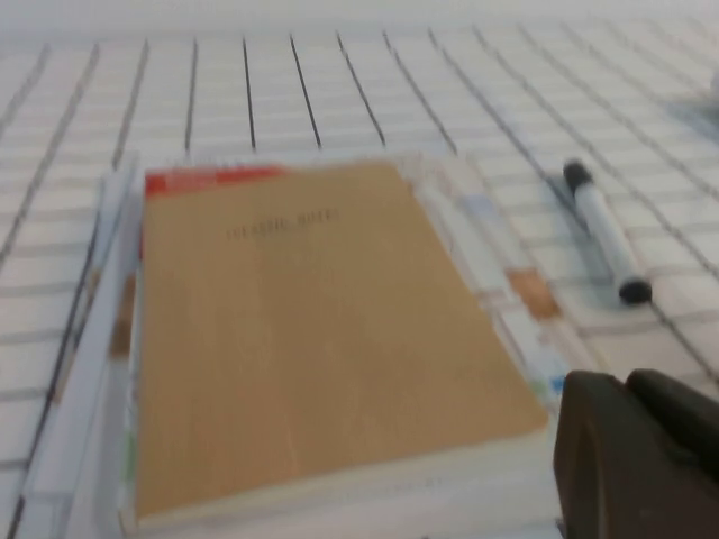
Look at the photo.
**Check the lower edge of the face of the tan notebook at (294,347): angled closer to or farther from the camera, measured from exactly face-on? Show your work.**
Normal (right, down, forward): [-0.03, -0.78, -0.62]
Result: Closer to the camera

